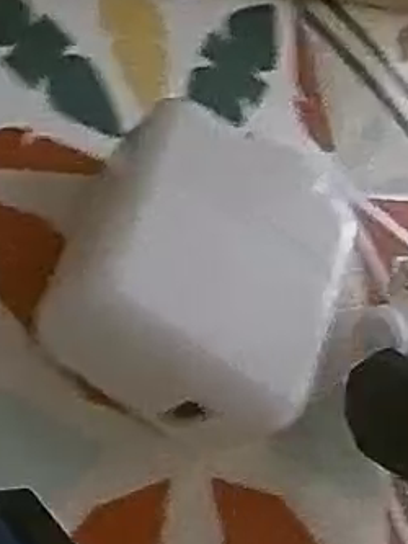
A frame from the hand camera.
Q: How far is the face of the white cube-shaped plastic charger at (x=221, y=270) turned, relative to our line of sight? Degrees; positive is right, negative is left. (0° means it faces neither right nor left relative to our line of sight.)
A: 31
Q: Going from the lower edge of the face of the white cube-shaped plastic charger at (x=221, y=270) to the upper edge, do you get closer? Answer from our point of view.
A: No.
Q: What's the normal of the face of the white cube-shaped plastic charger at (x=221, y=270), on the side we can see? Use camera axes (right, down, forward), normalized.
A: [0.47, -0.31, -0.83]
